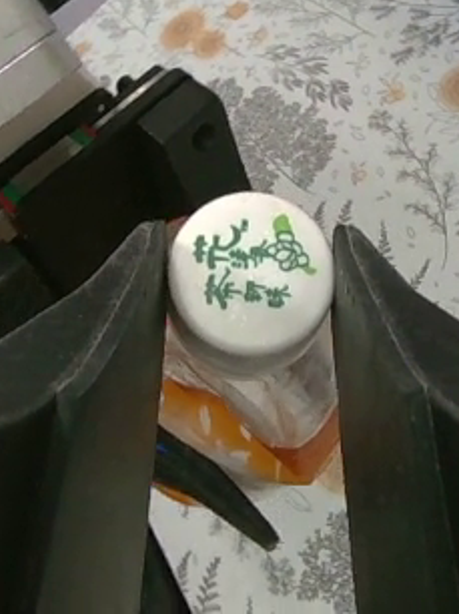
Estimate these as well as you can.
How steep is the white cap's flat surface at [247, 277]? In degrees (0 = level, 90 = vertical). 25°
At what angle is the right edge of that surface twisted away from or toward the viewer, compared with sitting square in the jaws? Toward by 2°
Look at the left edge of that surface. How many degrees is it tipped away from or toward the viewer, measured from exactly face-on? Away by 4°
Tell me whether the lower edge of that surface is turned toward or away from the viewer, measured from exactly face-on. Toward
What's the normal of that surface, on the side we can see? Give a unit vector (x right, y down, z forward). (-0.08, -0.28, -0.96)
